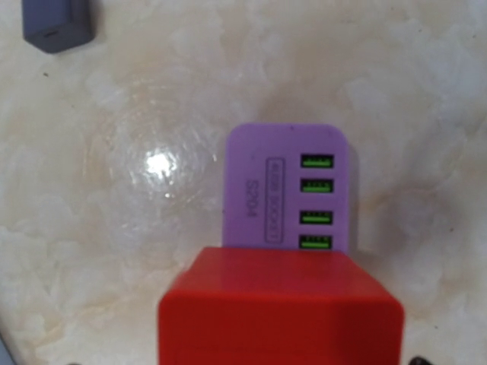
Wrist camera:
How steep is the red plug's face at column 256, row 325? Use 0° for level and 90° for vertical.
12°
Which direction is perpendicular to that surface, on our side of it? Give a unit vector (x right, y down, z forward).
x=-0.02, y=-0.23, z=-0.97
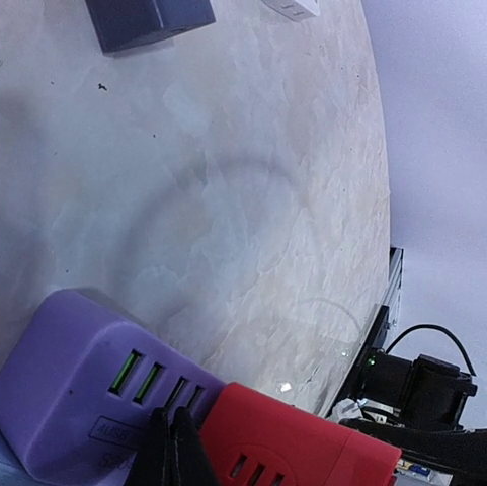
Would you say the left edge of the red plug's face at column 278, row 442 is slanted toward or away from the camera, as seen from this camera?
away
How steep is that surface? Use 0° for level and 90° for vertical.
84°
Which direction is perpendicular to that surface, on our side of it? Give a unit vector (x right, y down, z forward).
x=-0.37, y=-0.42, z=-0.83
